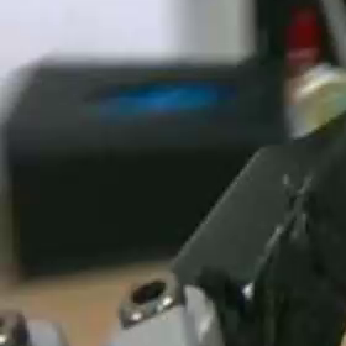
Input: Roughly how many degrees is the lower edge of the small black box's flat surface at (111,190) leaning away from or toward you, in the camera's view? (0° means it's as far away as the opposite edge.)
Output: 28° away from me
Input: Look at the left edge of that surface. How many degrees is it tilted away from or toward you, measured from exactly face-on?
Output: 5° away from me
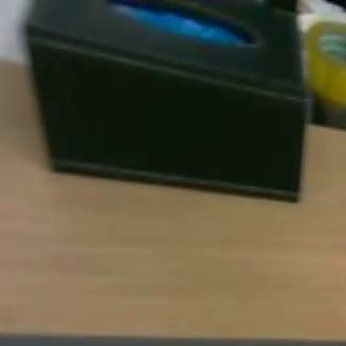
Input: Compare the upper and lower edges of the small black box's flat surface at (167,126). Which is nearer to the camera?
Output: the upper edge
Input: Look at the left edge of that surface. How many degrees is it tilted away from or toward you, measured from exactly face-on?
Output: 5° away from me
